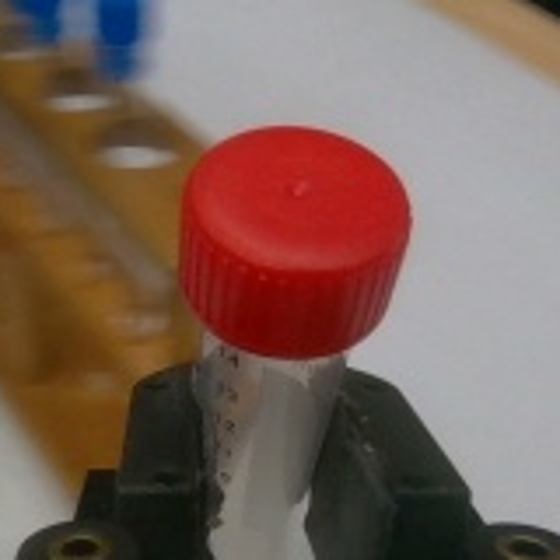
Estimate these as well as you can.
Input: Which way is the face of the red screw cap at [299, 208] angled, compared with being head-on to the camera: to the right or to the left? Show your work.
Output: Normal (right, down, forward): (0.14, -0.64, -0.76)
Result: right
